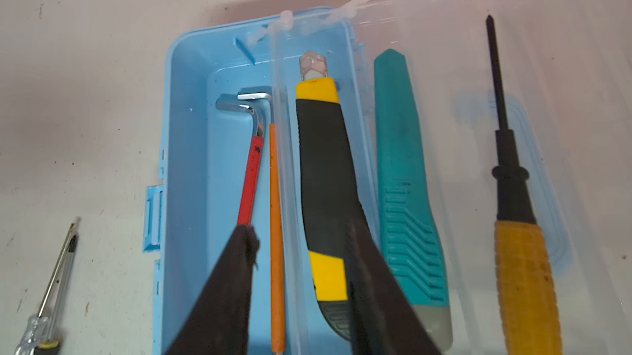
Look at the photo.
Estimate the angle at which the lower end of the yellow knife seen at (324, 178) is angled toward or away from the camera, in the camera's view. 6° toward.
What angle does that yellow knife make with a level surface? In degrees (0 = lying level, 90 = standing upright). 3°.
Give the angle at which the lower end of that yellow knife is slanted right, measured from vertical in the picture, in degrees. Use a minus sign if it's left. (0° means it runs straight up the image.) 4
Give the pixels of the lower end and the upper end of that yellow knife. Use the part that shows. (334, 340) and (316, 51)
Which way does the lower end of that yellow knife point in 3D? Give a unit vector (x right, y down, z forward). [0.05, 0.99, -0.10]
